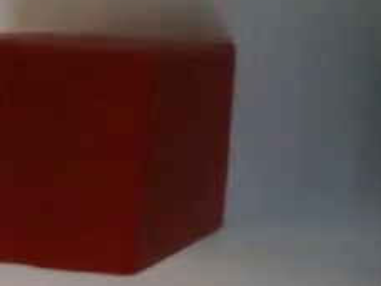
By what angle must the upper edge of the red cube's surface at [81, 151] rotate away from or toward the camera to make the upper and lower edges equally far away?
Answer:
Turn it 6 deg away from the camera.
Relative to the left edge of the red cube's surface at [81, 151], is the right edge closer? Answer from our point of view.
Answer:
Yep.
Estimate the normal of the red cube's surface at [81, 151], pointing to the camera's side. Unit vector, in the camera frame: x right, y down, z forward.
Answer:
x=-0.39, y=0.08, z=-0.92
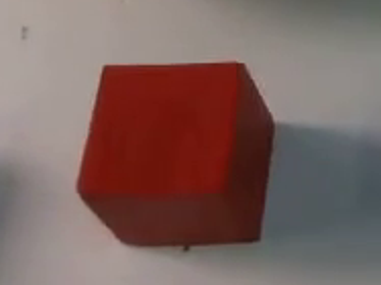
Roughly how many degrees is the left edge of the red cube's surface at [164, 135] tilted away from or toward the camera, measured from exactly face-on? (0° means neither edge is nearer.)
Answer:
19 deg away.
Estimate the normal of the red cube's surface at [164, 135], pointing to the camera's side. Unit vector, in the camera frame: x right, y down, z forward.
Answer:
x=-0.27, y=-0.43, z=-0.86
